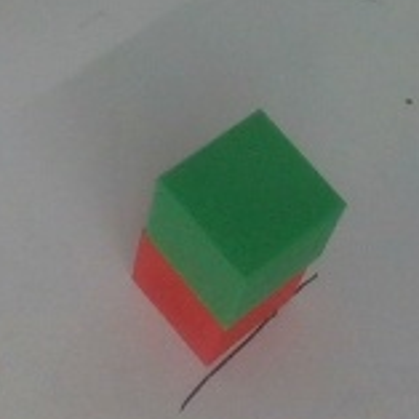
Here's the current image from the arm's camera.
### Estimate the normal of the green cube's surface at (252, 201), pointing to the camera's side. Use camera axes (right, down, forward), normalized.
x=0.09, y=-0.38, z=-0.92

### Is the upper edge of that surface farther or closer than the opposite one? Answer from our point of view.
farther

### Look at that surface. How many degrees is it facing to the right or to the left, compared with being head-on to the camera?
to the right by 7 degrees

